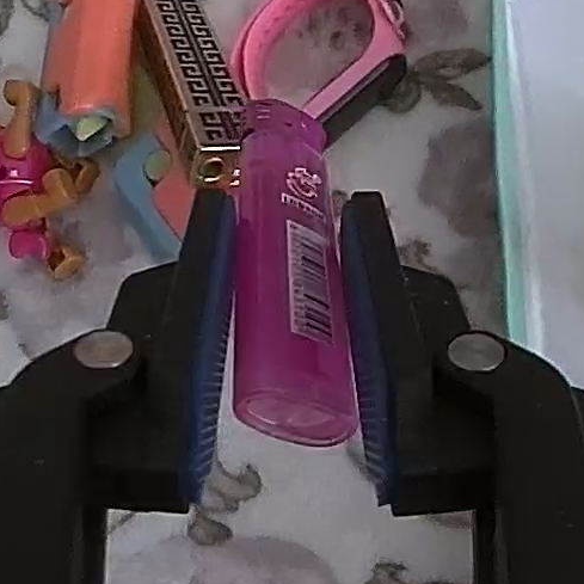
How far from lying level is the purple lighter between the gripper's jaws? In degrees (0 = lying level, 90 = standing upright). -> 28°
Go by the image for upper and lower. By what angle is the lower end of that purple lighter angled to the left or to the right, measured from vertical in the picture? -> right by 3°
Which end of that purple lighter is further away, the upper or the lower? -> upper
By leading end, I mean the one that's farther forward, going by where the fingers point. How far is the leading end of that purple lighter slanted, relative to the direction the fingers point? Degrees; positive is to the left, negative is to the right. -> 2
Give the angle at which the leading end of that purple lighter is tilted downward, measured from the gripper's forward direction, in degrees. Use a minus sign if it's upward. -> -16
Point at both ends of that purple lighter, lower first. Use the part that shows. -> (297, 447) and (279, 100)
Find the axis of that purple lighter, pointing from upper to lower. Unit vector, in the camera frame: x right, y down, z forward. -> x=0.04, y=0.79, z=-0.61
